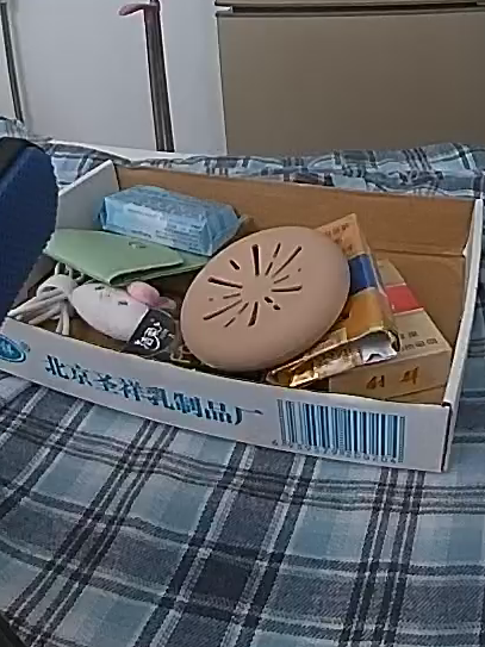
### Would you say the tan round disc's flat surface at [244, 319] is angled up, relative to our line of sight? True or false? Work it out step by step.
Normal (right, down, forward): x=-0.47, y=-0.62, z=-0.63
Result: true

